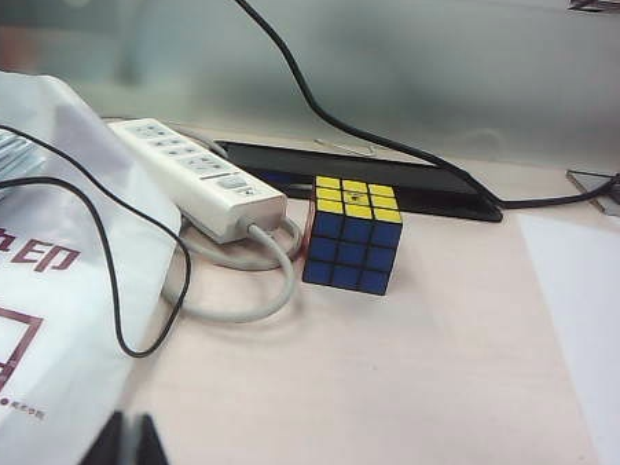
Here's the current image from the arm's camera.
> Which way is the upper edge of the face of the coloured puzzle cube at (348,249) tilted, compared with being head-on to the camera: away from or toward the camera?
Toward
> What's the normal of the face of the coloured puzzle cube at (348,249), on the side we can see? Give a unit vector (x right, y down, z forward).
x=0.02, y=0.51, z=-0.86
